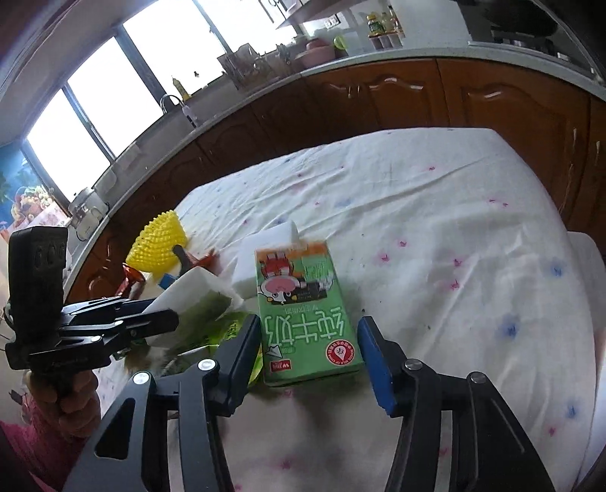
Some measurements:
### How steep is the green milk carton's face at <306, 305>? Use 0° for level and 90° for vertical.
25°

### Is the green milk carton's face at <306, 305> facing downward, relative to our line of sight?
no

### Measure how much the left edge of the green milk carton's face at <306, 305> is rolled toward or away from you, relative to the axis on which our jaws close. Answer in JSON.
{"direction": "none", "degrees": 0}

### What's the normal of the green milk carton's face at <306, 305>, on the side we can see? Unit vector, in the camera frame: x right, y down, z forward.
[-0.01, -0.77, -0.64]

